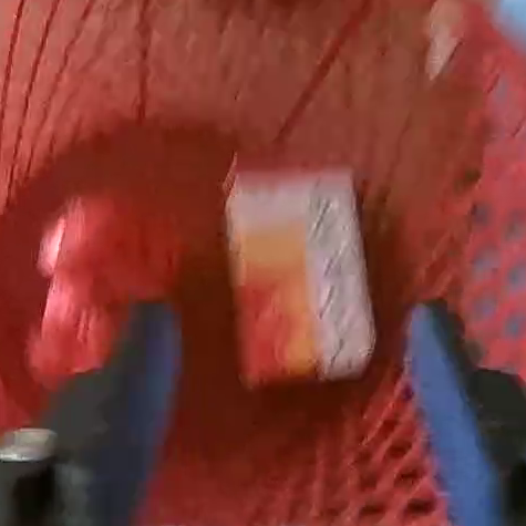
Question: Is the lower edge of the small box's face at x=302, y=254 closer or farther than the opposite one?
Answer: closer

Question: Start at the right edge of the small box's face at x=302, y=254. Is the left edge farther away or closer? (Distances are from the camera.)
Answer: closer

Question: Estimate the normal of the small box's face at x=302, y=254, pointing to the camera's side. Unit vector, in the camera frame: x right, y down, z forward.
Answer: [0.09, -0.28, -0.96]

